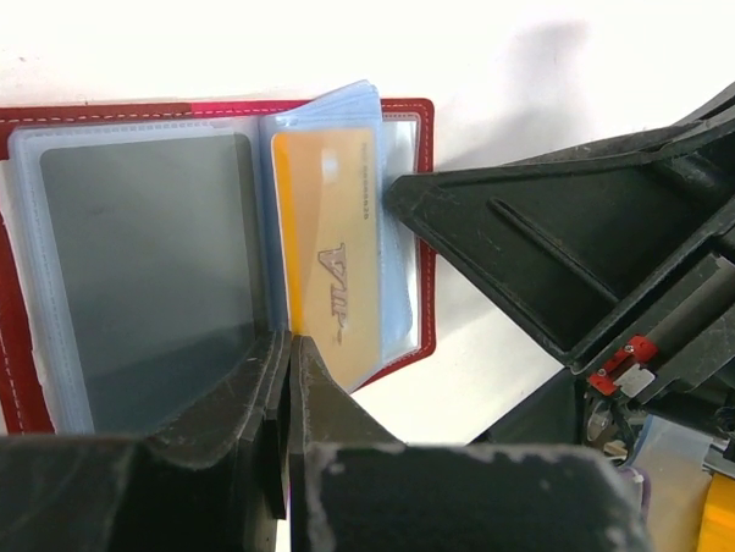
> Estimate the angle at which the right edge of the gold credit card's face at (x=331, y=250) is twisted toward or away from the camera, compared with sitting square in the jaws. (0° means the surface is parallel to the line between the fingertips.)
43 degrees away from the camera.
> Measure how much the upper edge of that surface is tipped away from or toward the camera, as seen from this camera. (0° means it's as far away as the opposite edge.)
10 degrees toward the camera.
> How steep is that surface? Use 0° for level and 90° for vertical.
5 degrees.
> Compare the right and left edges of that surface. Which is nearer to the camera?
The left edge.
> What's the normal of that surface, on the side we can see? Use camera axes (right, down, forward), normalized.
(0.75, 0.16, -0.64)
